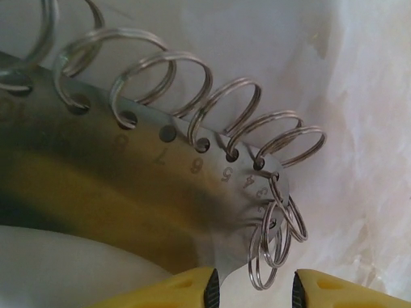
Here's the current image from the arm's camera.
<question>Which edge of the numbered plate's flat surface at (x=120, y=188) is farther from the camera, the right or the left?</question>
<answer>Right.</answer>
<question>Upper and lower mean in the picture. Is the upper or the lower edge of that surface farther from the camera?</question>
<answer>Lower.</answer>
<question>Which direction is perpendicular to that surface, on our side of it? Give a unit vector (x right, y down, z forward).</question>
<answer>x=0.44, y=0.31, z=-0.84</answer>
